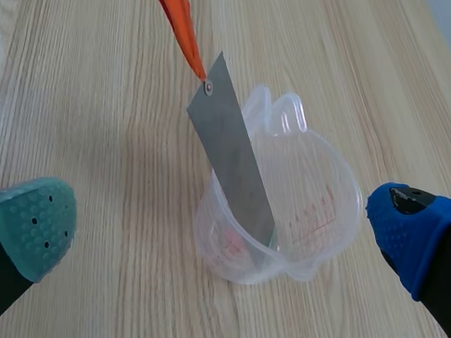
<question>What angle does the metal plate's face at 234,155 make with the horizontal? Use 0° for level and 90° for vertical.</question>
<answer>54 deg.</answer>
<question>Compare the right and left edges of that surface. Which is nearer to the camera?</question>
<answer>Left.</answer>
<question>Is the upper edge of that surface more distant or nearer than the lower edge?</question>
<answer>Nearer.</answer>
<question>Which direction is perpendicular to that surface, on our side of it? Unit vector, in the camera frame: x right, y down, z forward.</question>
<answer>x=0.90, y=0.09, z=-0.43</answer>
